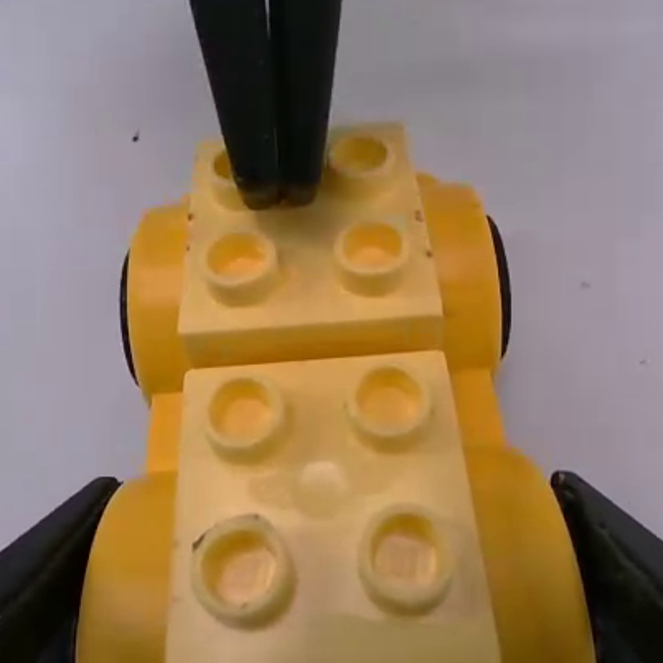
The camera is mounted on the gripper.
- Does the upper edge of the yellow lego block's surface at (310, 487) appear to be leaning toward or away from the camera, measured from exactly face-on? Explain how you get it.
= Normal (right, down, forward): [-0.05, -0.49, -0.87]
Result: away from the camera
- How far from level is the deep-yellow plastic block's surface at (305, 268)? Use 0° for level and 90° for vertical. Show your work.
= Normal (right, down, forward): [-0.01, -0.42, -0.91]
Up: [-0.05, -0.50, -0.86]
Result: 6 deg
